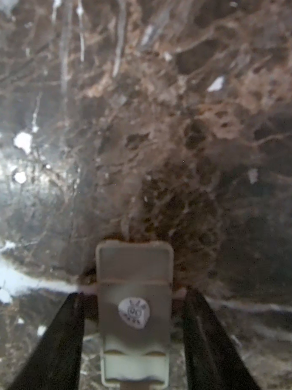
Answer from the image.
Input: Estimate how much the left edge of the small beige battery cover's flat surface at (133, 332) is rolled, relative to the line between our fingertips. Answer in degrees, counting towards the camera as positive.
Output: -3
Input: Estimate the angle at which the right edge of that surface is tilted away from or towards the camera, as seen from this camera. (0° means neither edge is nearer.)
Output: 4° towards
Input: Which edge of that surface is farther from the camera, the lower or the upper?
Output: lower
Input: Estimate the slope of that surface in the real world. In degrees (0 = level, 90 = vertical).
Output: 1°
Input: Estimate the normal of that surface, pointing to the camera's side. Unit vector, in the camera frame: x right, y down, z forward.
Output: (0.00, 0.42, -0.91)
